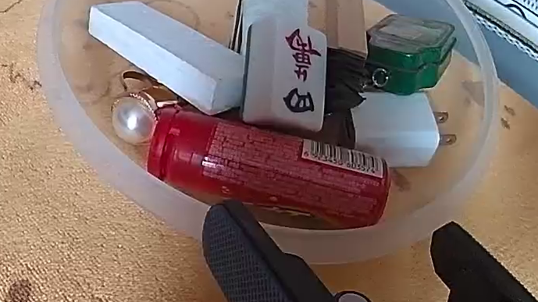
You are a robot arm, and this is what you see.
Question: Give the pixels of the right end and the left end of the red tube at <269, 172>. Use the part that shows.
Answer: <387, 202> and <148, 138>

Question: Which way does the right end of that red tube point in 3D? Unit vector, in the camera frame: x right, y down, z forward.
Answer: x=0.97, y=0.26, z=0.04

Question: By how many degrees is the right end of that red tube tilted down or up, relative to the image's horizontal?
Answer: Down by 15°.

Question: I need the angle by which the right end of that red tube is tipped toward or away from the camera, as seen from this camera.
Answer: Away from the camera by 3°.

